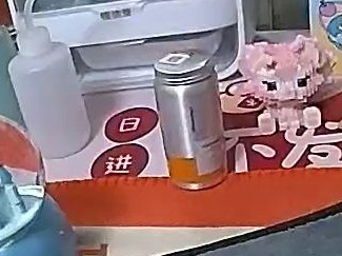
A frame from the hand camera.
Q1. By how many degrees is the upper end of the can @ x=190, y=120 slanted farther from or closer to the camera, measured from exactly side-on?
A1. 26 degrees closer

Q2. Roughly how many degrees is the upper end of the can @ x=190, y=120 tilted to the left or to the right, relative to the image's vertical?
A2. 7 degrees left

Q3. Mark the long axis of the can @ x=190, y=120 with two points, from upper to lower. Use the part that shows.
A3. x=182, y=52 and x=199, y=189

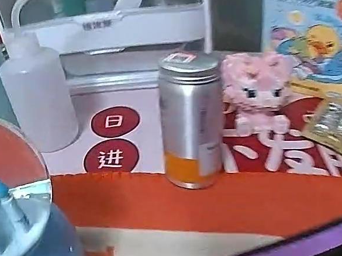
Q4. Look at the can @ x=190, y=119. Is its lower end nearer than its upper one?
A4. no

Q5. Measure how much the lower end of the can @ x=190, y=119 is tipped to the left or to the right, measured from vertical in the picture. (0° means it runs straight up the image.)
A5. 2 degrees right

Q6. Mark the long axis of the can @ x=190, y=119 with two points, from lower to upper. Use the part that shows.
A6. x=191, y=189 and x=187, y=51

